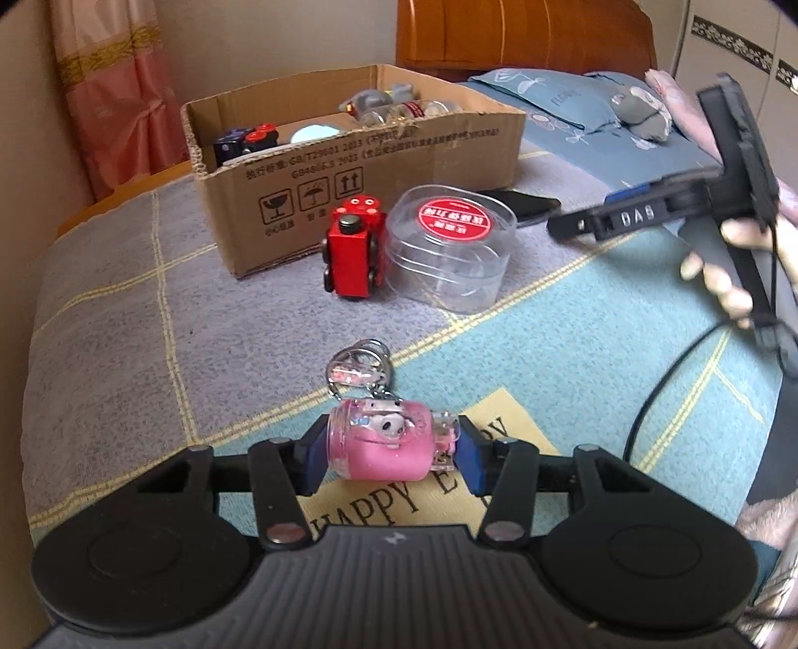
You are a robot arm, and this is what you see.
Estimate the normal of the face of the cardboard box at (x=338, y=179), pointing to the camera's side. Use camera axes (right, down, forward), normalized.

(0.54, 0.65, -0.53)

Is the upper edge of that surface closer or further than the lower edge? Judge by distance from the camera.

Closer.

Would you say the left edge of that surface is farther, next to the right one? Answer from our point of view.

No.

